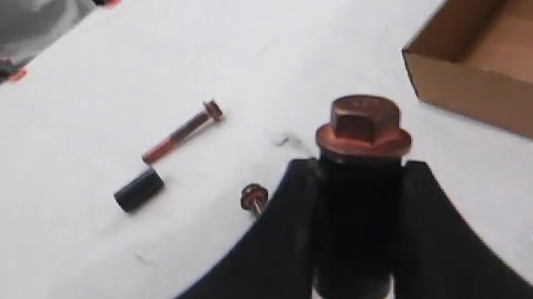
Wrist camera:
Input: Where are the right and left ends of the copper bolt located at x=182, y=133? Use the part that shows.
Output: x=217, y=105 and x=144, y=162
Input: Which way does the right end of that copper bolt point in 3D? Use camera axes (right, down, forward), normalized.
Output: [0.76, -0.64, 0.10]
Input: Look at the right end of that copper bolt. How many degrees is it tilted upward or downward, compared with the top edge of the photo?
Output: Up by 38 degrees.
